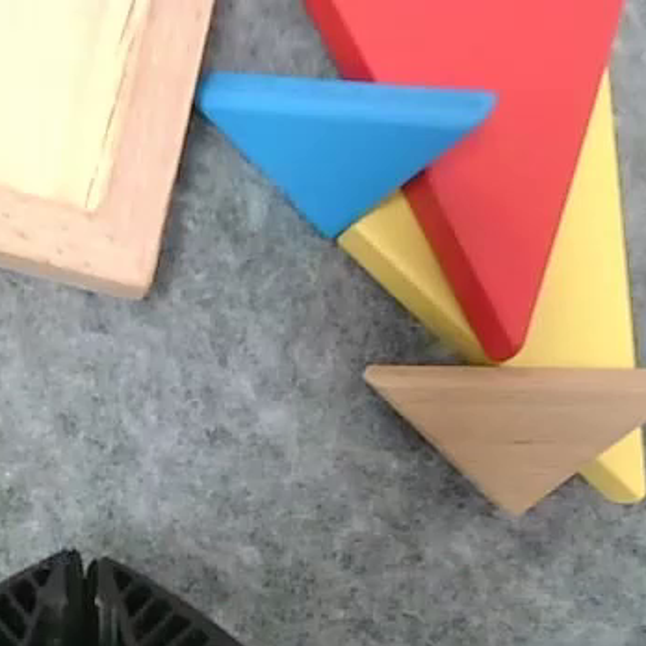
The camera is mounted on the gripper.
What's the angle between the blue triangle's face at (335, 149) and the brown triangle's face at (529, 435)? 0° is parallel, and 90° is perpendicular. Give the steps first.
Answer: Normal (right, down, forward): x=-0.38, y=0.63, z=-0.68
Other normal: x=-0.03, y=0.29, z=-0.96
Result: 33°
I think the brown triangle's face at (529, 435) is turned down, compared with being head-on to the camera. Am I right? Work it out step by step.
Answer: Normal (right, down, forward): x=-0.03, y=0.29, z=-0.96
Result: Yes
